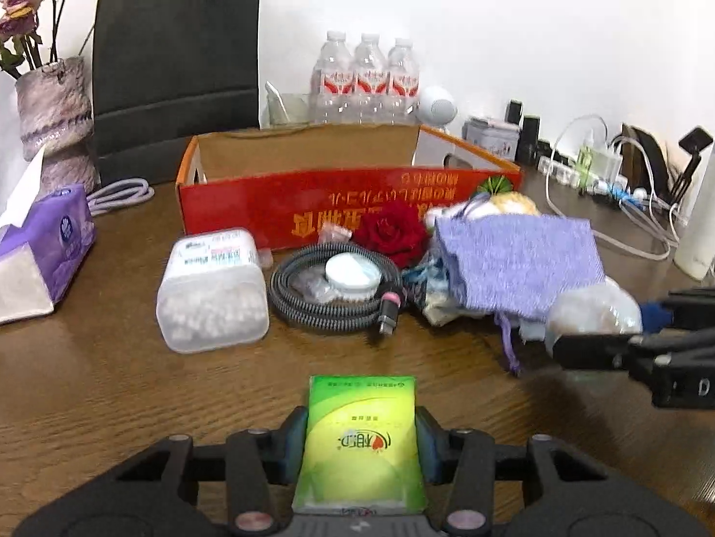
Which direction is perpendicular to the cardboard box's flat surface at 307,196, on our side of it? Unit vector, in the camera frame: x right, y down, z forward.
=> x=0.35, y=0.54, z=-0.77
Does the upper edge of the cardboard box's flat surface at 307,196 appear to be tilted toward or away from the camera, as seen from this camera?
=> toward
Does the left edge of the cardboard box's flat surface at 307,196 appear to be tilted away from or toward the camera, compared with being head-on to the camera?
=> toward
